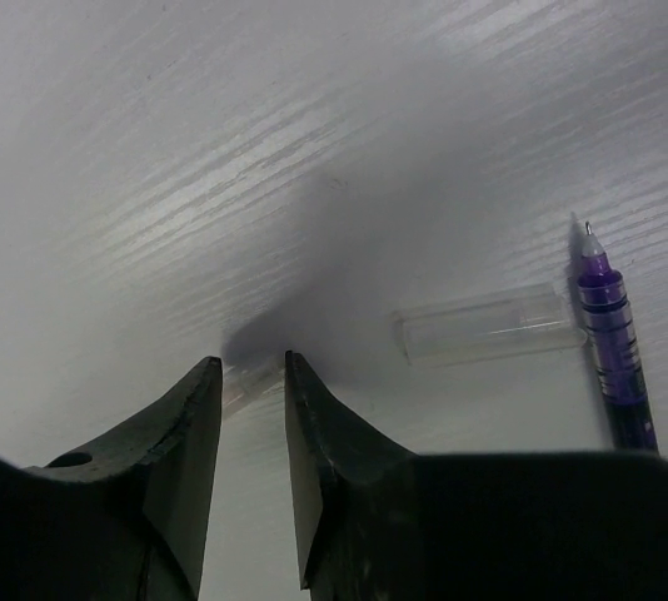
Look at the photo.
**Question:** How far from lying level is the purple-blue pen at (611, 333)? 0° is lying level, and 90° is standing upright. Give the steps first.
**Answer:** Ends: upper (585, 223); lower (638, 451)
Axis, lower to upper (right, down, forward): x=-0.33, y=-0.90, z=-0.27
Up: x=-0.13, y=0.35, z=-0.93
Result: 2°

